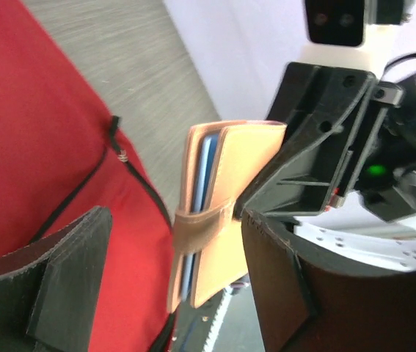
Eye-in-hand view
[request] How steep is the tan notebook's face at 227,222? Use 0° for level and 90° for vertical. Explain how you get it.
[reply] Normal (right, down, forward): x=0.72, y=0.24, z=-0.65
Up: x=0.85, y=-0.22, z=-0.48
Result: 29 deg
